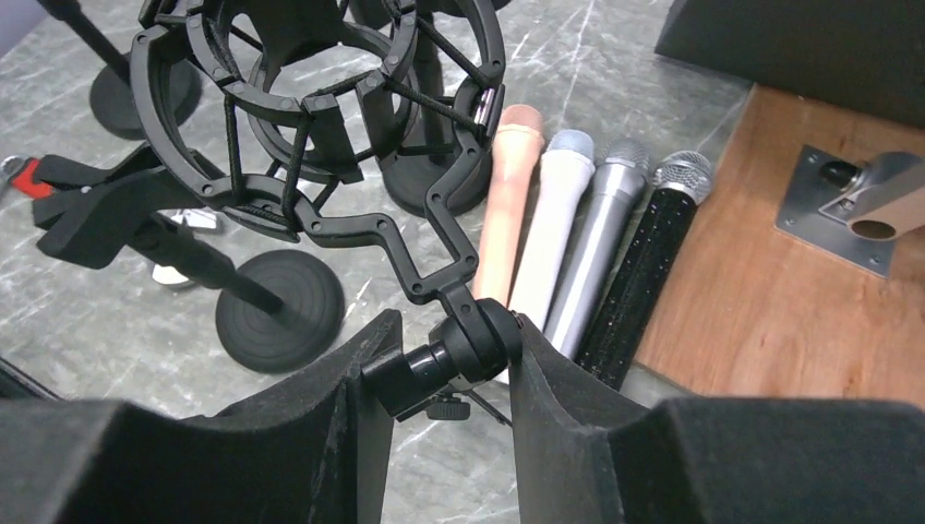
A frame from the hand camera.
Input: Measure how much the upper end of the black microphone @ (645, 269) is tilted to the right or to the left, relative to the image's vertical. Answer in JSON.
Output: {"direction": "right", "degrees": 23}
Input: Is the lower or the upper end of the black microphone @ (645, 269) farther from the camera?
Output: Upper.
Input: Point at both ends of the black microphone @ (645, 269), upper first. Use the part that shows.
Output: (695, 152) and (597, 380)
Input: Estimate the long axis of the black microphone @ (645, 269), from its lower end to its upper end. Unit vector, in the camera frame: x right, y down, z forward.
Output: (0.47, -0.85, 0.23)
